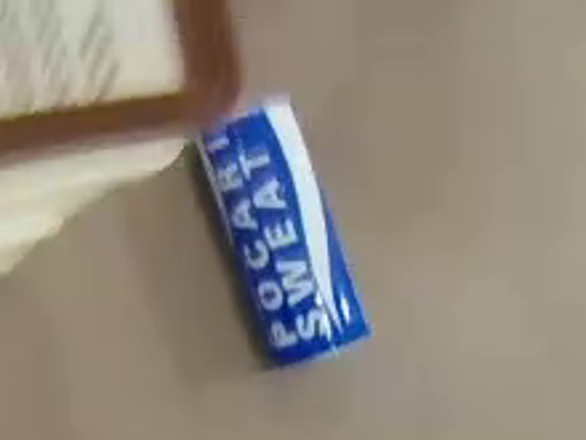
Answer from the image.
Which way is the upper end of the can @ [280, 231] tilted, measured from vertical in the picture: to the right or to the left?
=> left
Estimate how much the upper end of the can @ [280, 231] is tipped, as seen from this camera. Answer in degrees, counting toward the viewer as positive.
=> -2
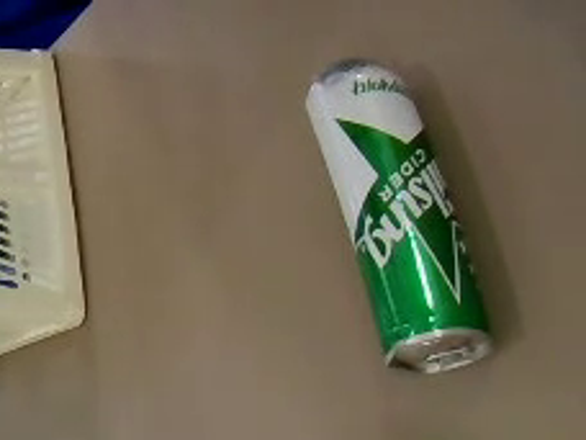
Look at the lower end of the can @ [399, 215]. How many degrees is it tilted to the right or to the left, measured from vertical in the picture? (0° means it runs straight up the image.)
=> 19° right
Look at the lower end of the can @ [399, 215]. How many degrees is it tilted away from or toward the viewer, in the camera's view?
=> 22° toward
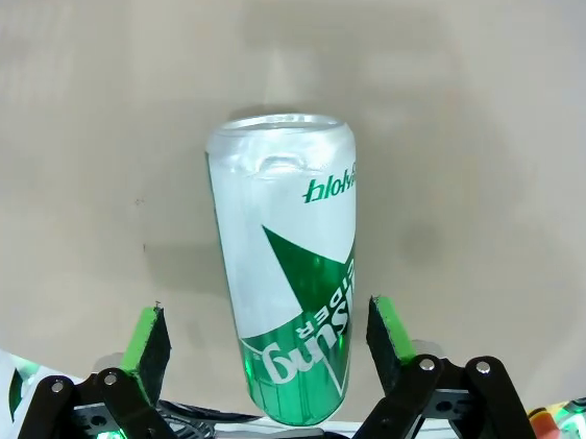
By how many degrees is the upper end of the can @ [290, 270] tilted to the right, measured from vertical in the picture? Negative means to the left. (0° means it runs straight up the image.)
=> -5
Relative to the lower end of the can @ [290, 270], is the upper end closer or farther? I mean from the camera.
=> closer
